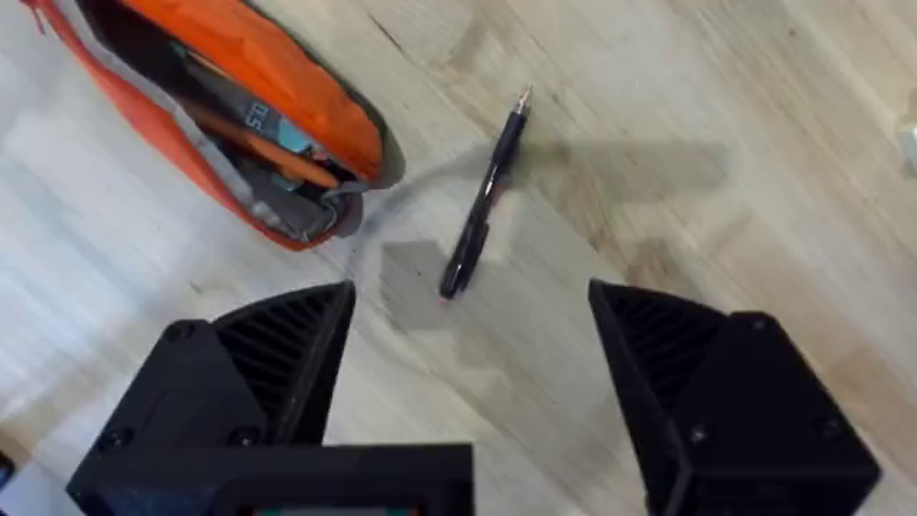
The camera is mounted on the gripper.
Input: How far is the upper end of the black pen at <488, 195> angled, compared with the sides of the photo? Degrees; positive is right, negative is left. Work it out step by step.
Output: Ends: upper <530, 86>; lower <448, 299>
Result: 21
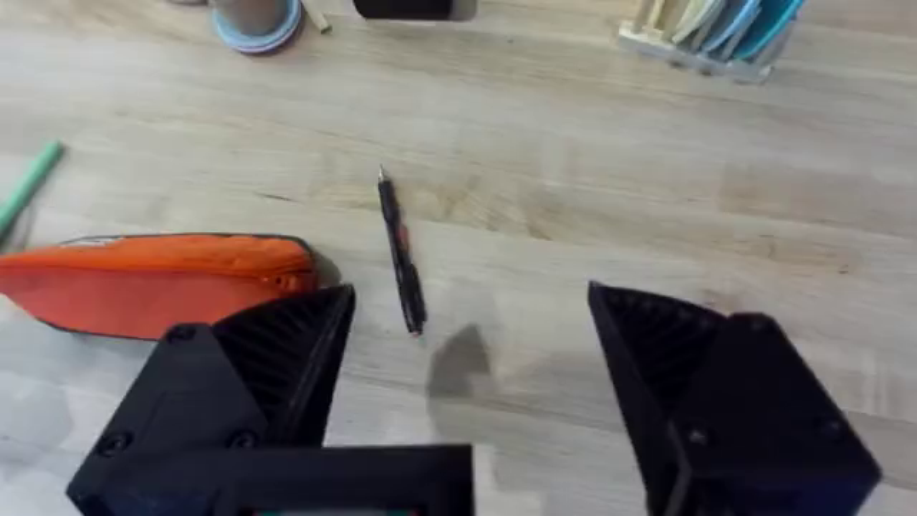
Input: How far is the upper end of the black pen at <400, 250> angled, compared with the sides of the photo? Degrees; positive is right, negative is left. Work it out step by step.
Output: Ends: upper <381, 165>; lower <419, 335>
Result: -13
